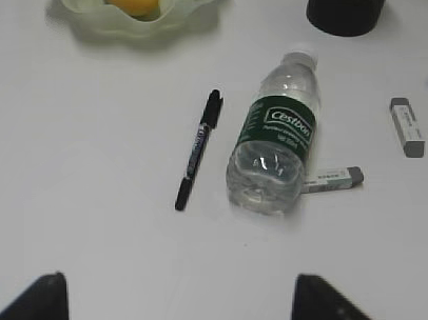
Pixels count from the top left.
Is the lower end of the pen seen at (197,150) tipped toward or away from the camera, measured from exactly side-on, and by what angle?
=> 40° toward.
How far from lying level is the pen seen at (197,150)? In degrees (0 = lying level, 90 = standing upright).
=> 1°.
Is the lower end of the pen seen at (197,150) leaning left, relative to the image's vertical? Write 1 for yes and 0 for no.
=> 1
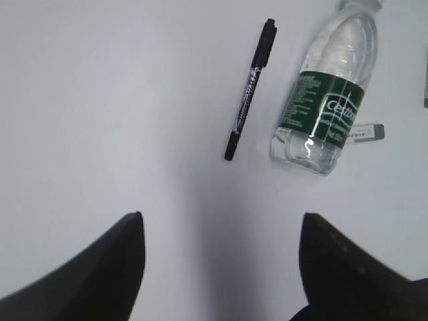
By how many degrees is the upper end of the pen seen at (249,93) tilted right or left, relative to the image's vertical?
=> 18° right.
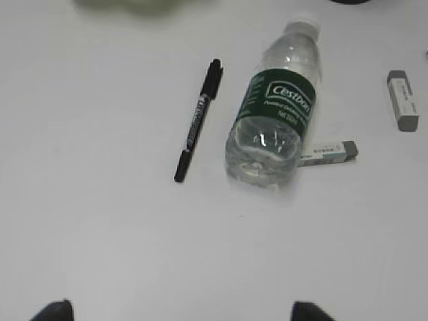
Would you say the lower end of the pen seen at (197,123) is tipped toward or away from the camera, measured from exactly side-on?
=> Toward.
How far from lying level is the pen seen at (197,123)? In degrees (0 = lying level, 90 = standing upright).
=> 0°.
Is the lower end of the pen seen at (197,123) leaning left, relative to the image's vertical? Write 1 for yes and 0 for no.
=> 1
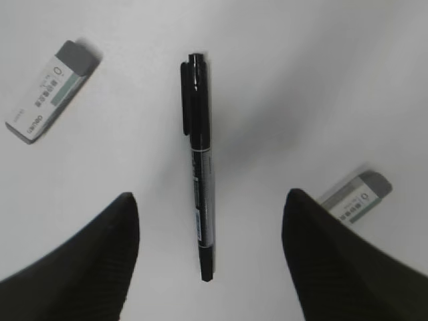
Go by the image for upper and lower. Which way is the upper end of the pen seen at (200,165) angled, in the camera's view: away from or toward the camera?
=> Toward.
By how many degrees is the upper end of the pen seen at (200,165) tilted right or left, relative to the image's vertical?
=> 4° left.
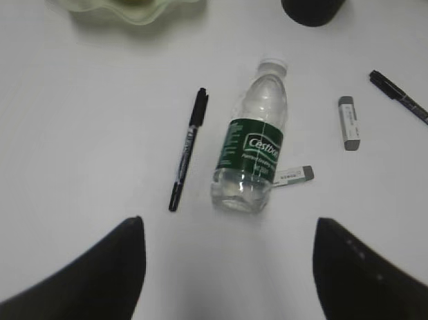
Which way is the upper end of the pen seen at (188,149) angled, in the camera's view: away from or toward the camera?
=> Away.
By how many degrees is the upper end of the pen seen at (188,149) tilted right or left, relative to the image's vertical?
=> 15° right.
